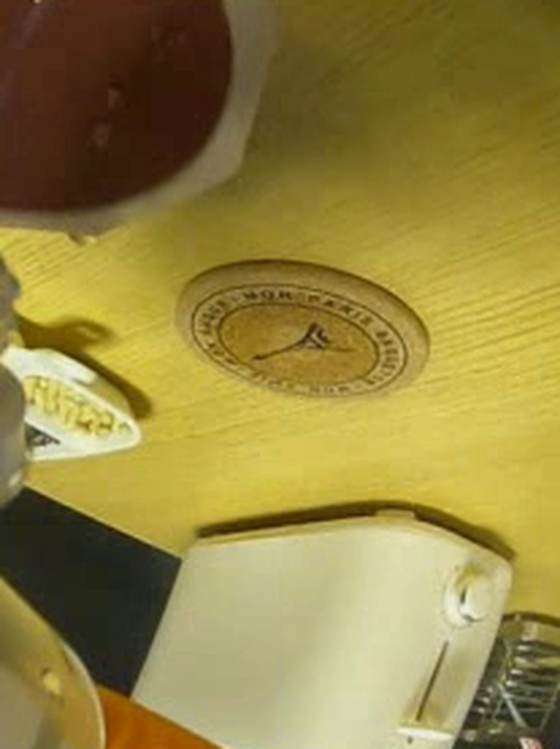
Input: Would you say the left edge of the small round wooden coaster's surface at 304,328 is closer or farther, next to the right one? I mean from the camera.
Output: Farther.
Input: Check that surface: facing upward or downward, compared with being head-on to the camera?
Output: Down.
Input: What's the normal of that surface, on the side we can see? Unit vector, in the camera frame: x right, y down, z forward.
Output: x=-0.24, y=0.84, z=-0.48
